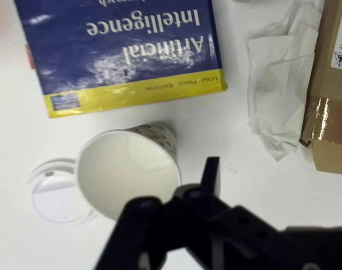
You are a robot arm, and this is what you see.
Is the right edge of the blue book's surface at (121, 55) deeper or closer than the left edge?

closer

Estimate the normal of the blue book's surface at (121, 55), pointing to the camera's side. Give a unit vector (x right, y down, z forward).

[-0.10, 0.21, -0.97]

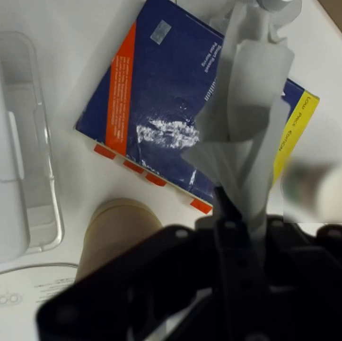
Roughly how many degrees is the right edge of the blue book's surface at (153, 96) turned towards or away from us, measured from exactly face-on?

away by 7 degrees

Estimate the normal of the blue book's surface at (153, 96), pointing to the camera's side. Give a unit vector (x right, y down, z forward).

[0.17, 0.04, -0.98]

